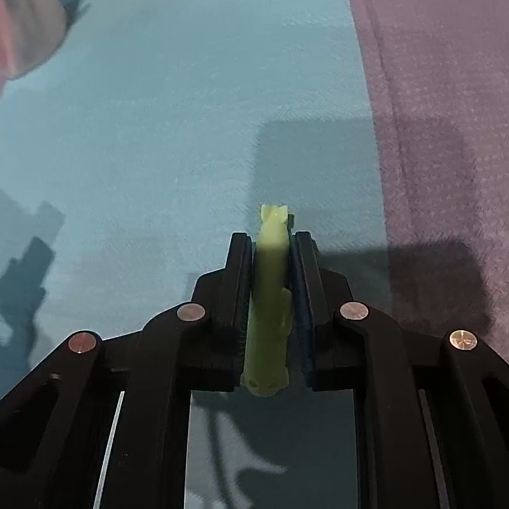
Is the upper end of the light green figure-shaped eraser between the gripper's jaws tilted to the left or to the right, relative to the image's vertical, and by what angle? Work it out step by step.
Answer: Ends: upper (274, 205); lower (264, 396)
Result: To the right by 3°
